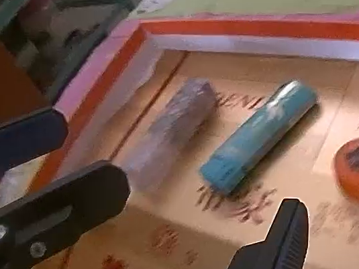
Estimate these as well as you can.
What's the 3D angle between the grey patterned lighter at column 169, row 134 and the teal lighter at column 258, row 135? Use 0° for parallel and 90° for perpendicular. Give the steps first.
Ends: upper column 210, row 82; lower column 132, row 187
Axis, lower to upper (right, down, forward): [0.59, -0.76, 0.29]
Other ends: upper column 308, row 84; lower column 208, row 188
Other axis, lower to upper: [0.72, -0.68, 0.16]
Result: 12°.
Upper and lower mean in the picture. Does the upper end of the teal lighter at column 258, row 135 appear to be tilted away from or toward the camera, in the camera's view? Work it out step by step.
Ends: upper column 308, row 84; lower column 208, row 188
Axis, lower to upper (right, down, forward): [0.72, -0.68, 0.16]
Result: Away from the camera.
